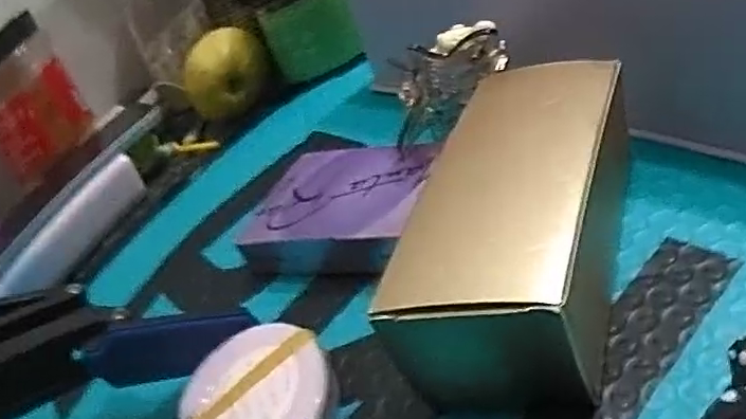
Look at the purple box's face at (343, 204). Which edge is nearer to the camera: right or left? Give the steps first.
Normal (right, down, forward): x=-0.40, y=-0.76, z=-0.52
Result: Right
